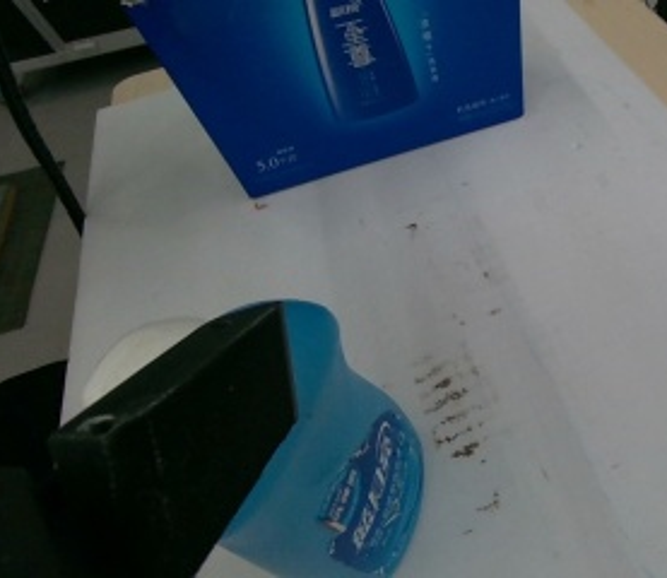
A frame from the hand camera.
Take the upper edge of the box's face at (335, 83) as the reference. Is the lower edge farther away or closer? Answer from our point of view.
farther away
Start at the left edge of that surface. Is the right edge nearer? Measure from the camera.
no
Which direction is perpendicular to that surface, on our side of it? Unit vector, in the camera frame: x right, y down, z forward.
[0.16, 0.78, -0.61]
